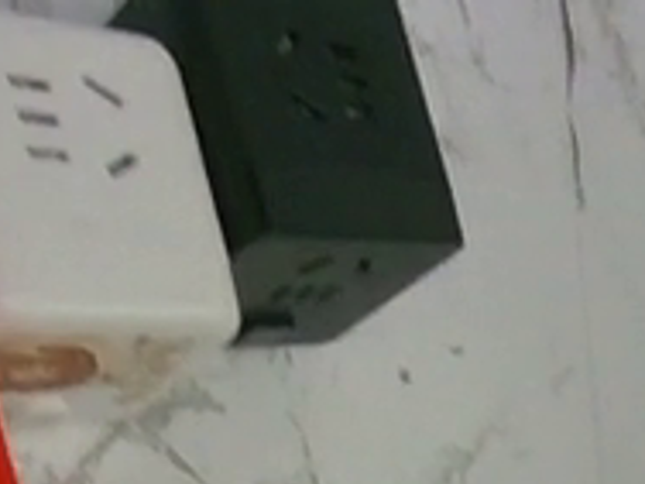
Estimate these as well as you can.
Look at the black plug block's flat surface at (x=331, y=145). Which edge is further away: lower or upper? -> The upper edge
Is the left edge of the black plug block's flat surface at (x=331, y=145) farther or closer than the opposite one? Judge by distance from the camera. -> Closer
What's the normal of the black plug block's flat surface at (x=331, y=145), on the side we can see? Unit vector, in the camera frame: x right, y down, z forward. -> [0.57, -0.42, -0.70]
